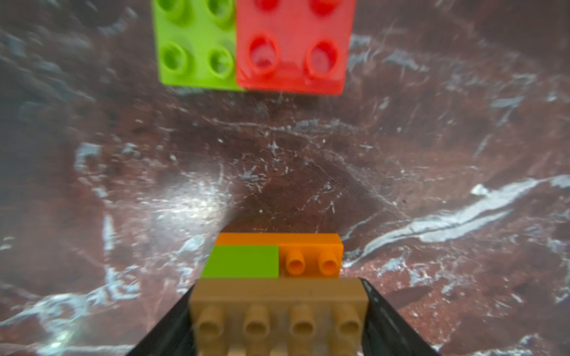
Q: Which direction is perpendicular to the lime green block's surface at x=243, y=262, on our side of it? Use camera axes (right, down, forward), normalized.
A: x=0.00, y=-0.90, z=-0.44
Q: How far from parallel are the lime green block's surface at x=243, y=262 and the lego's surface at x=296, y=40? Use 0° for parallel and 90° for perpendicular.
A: 82°.
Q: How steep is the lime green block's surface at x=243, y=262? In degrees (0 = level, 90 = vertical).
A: 83°.
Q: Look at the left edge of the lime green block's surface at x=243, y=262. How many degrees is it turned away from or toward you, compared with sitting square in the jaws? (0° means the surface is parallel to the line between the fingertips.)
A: Away from me by 1°.
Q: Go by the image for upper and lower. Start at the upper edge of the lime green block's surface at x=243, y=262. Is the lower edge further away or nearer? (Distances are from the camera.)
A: Nearer.
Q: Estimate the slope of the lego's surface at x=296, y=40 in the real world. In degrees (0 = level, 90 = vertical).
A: 2°.
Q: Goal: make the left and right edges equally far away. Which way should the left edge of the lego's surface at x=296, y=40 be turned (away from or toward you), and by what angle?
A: Turn it away from me by 3°.
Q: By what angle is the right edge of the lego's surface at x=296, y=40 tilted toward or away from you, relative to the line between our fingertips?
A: 0°.
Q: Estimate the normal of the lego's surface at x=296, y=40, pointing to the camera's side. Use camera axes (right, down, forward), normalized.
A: x=0.01, y=0.32, z=-0.95
